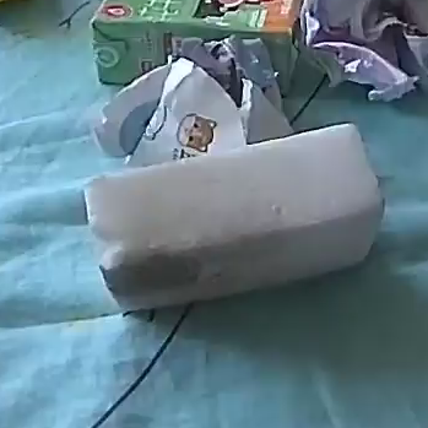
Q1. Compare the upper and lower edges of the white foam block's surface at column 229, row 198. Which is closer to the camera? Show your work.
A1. Normal (right, down, forward): x=-0.04, y=-0.35, z=-0.94
Result: The lower edge.

